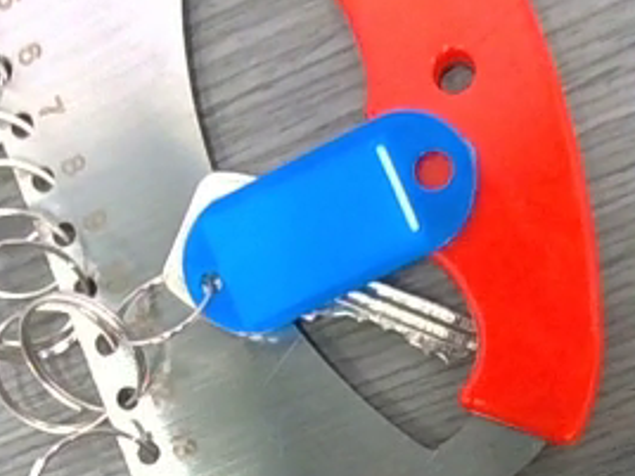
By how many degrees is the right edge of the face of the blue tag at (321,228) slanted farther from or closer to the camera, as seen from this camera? 9° closer
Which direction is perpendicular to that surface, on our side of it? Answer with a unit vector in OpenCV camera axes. x=-0.17, y=-0.08, z=-0.98
